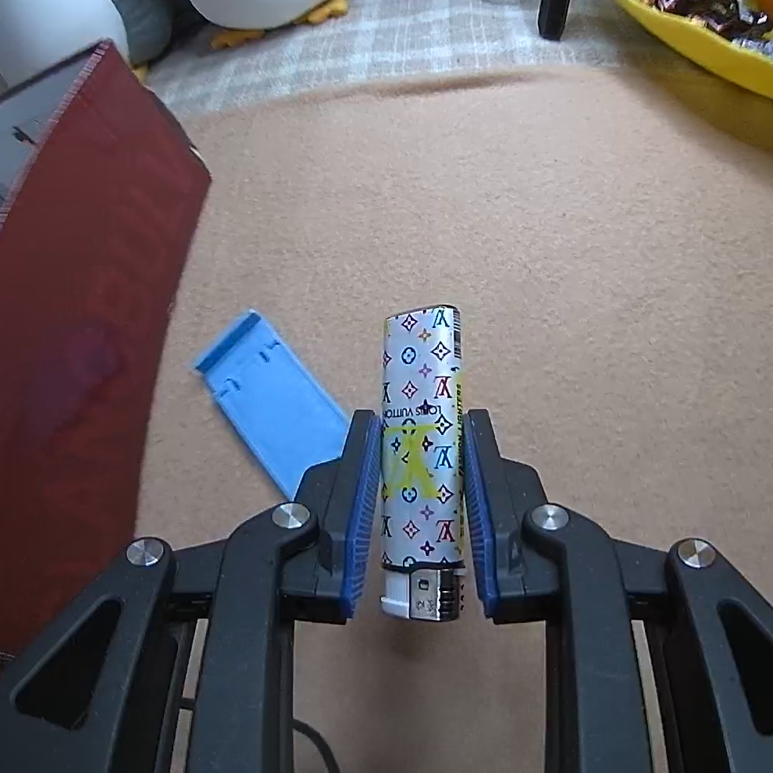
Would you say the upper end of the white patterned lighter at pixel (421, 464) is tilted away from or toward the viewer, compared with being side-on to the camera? Away from the viewer
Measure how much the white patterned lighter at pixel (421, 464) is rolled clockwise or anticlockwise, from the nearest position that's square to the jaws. 0°
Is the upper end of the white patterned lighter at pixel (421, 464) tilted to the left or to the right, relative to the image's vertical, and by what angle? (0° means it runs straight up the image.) 0°
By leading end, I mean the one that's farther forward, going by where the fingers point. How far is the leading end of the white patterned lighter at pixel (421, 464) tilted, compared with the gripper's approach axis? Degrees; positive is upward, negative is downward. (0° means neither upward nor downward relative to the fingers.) 47
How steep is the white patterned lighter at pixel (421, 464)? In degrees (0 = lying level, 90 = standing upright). 3°
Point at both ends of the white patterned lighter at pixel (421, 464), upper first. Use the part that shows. (420, 304) and (421, 621)
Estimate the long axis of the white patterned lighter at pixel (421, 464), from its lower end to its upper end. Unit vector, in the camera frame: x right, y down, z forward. (0.03, -0.95, 0.30)
